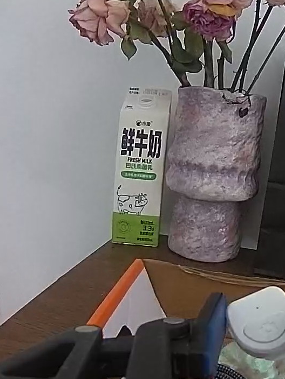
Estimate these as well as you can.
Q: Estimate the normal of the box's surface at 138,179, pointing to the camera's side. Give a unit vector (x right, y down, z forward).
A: (-0.12, 0.19, -0.97)
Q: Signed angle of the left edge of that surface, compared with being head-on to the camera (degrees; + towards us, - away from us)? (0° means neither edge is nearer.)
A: -8
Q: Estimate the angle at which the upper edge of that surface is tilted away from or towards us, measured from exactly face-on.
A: 10 deg towards
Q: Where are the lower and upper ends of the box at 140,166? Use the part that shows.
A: 136,245 and 148,87
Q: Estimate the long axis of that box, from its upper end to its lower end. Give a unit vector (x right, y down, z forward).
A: (-0.06, 0.98, 0.20)
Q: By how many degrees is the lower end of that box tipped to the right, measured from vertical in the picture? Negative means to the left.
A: -4
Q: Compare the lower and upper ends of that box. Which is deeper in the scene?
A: Lower
